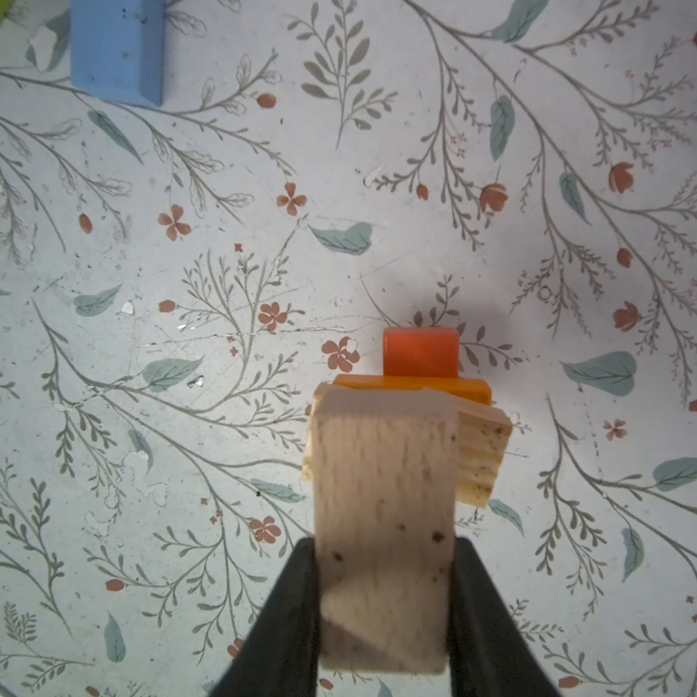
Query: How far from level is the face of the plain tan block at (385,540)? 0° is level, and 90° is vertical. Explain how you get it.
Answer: Normal (right, down, forward): x=-0.09, y=0.19, z=-0.98
Up: x=-0.14, y=0.20, z=-0.97
Result: 3°
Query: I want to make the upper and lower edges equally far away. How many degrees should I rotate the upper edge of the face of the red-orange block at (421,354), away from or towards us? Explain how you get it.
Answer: Normal (right, down, forward): x=-0.15, y=0.11, z=-0.98
Result: Turn it away from us by 7°
